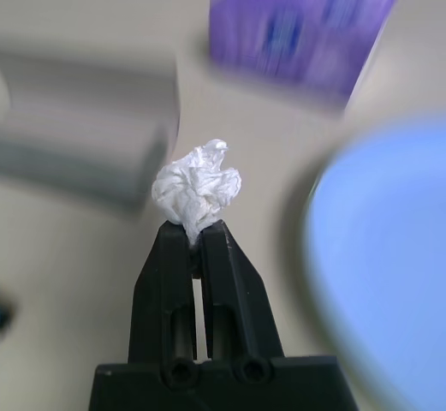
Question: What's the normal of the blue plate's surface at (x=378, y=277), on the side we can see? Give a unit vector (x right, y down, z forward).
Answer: x=0.07, y=-0.57, z=-0.82

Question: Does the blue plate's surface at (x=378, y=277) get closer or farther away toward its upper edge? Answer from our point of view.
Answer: Farther away.

